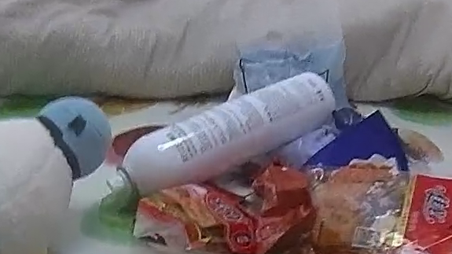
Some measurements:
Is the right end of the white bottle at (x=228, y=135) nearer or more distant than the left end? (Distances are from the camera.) More distant.
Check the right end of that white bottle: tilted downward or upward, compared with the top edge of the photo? Upward.
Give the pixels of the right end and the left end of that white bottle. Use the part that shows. (x=332, y=93) and (x=125, y=181)
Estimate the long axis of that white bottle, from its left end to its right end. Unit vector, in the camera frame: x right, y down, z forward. x=0.81, y=-0.35, z=0.47
